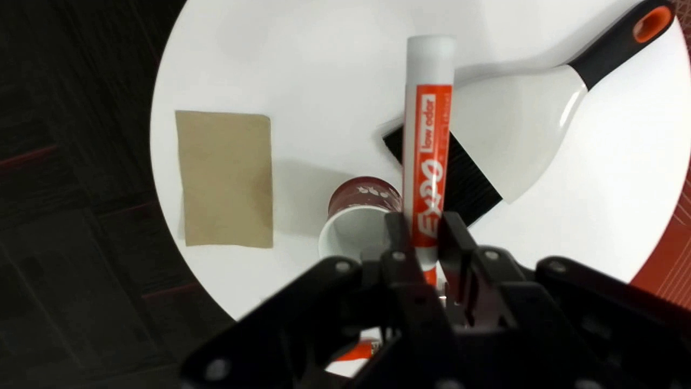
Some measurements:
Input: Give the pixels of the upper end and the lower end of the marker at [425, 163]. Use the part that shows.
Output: [431, 35] and [420, 284]
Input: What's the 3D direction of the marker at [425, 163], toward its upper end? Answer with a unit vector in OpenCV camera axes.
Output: [-0.02, -0.95, -0.32]
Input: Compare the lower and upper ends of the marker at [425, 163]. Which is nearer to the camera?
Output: Upper.
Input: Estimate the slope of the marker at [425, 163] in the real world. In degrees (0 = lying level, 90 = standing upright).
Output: 3°.
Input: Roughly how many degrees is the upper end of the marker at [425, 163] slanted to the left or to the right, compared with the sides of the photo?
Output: 3° right.
